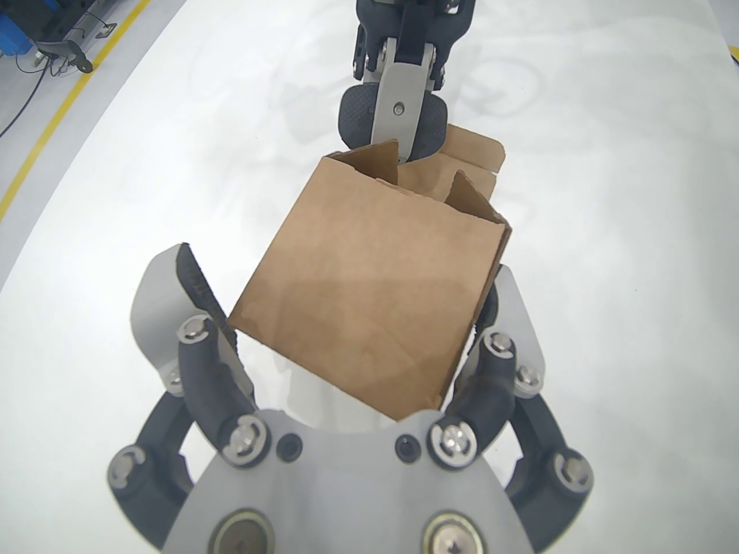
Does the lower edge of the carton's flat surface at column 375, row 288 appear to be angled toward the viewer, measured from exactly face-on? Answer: yes
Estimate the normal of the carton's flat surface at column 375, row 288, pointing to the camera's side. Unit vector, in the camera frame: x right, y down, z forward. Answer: x=-0.01, y=-0.24, z=-0.97
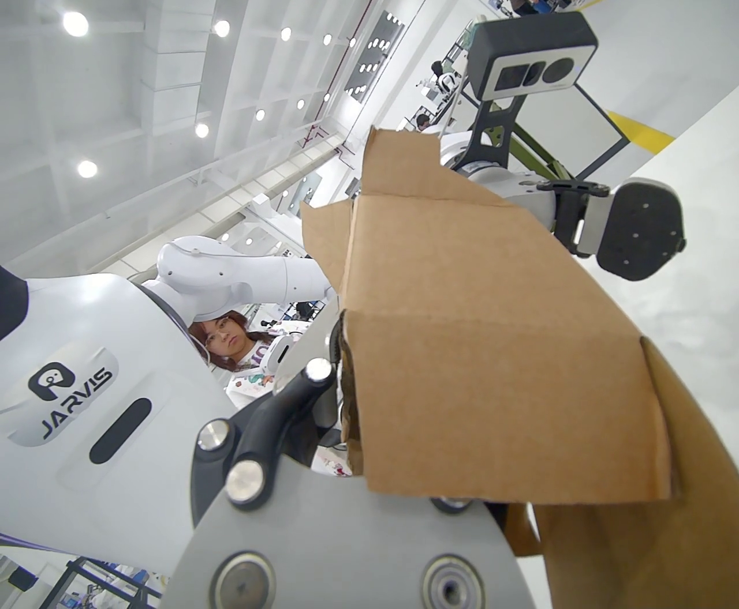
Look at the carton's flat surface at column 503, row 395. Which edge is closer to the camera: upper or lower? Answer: the lower edge
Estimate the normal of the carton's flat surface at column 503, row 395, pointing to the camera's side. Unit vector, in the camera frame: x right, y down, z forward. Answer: x=0.05, y=-0.48, z=-0.88
